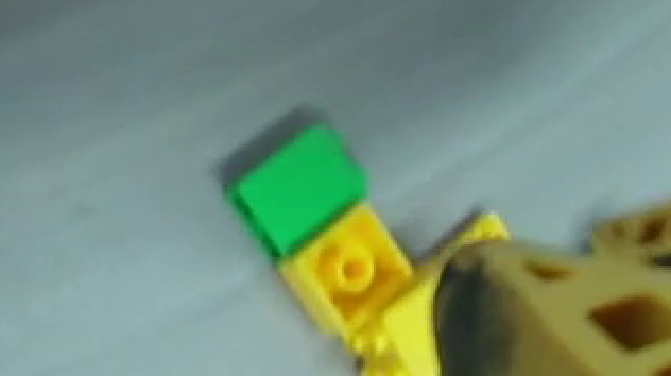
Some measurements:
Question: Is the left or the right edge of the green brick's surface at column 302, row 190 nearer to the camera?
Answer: left

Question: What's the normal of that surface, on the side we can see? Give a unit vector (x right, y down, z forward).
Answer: [0.39, -0.14, -0.91]

